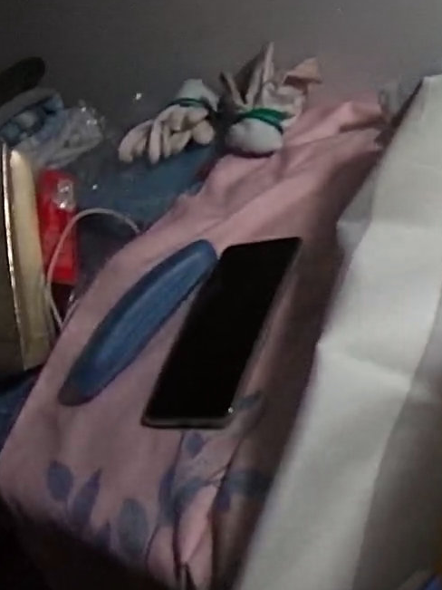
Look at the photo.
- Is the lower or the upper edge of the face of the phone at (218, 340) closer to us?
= Lower
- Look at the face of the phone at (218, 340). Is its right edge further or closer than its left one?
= Closer
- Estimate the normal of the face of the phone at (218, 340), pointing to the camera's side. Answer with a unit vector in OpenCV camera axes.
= x=-0.47, y=-0.68, z=-0.56
